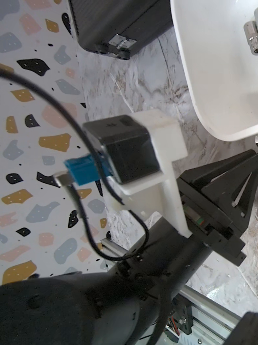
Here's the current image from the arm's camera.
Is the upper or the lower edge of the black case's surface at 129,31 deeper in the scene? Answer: the lower edge
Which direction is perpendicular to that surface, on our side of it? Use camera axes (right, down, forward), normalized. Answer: x=0.18, y=0.98, z=-0.08
